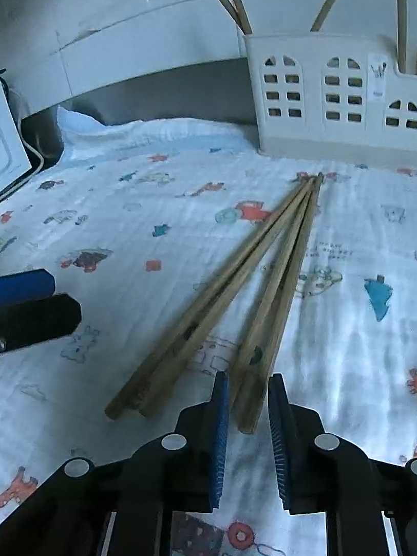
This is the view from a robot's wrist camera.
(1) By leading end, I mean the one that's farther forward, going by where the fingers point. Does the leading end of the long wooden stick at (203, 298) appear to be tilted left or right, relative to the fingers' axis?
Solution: Right.
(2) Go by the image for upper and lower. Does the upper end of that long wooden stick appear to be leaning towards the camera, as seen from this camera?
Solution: No.
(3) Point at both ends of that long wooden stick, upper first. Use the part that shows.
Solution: (304, 184) and (107, 416)
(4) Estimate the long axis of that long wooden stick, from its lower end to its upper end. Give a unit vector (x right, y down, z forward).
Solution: [0.57, -0.64, 0.51]
